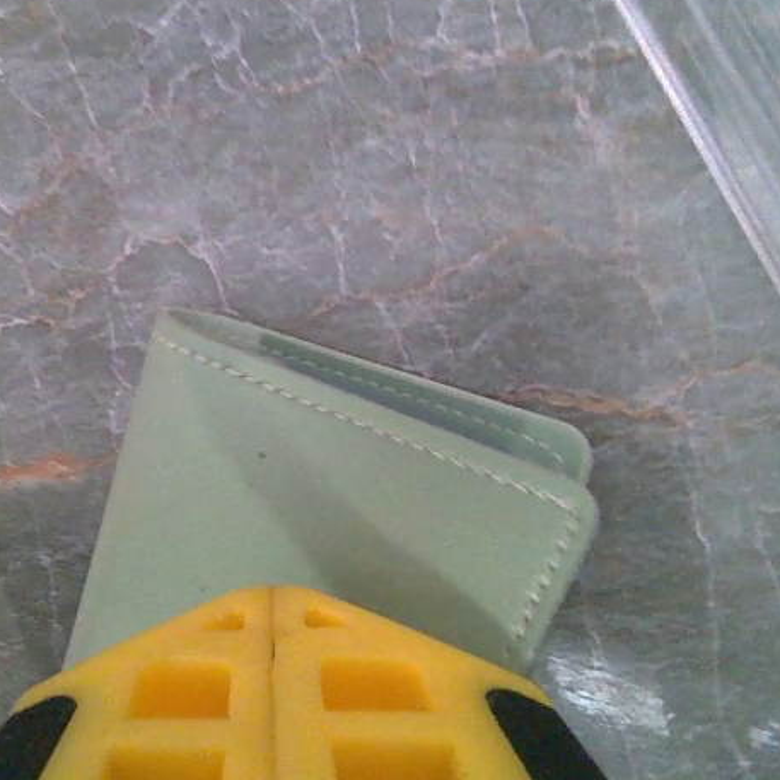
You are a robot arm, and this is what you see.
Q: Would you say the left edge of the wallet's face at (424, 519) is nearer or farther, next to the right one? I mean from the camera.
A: farther
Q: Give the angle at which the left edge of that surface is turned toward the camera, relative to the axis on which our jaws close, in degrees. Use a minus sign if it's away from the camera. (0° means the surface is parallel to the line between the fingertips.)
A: -30
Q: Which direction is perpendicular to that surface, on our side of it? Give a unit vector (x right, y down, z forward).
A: (-0.35, 0.00, -0.94)
